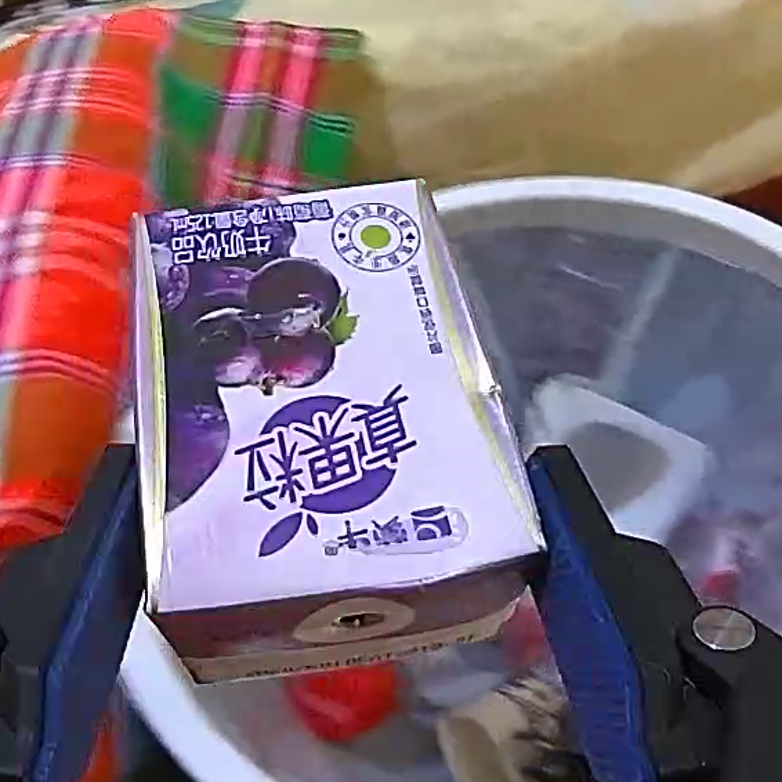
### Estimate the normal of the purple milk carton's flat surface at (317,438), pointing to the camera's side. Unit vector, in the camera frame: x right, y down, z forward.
(0.04, -0.54, -0.84)

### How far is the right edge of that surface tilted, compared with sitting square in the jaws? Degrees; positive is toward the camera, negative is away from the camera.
2

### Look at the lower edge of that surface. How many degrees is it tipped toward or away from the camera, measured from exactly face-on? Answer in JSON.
{"direction": "toward", "degrees": 29}

